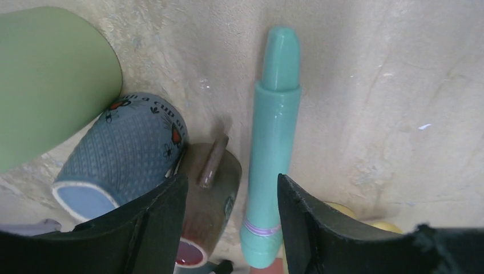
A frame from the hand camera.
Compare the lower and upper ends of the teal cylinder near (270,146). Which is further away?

lower

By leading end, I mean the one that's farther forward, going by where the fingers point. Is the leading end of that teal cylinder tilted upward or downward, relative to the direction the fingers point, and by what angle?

73 degrees up

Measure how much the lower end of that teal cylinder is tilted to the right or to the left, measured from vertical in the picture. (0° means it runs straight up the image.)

7 degrees left

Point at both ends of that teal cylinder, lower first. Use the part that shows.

(256,267) and (285,27)

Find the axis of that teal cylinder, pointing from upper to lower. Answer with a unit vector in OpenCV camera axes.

[-0.04, 0.86, 0.51]

